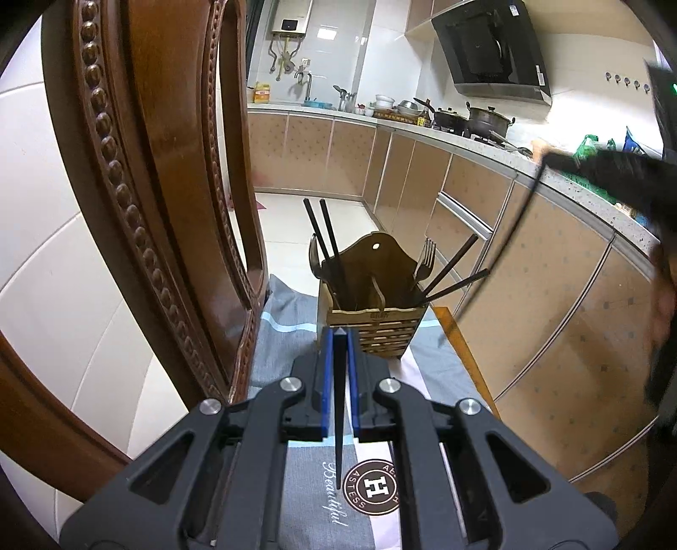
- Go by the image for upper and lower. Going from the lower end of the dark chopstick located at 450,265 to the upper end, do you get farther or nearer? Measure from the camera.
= nearer
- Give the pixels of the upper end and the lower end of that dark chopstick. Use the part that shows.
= 476,235 and 423,295
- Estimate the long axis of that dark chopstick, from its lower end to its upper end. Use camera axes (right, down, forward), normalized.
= x=0.51, y=-0.70, z=-0.50
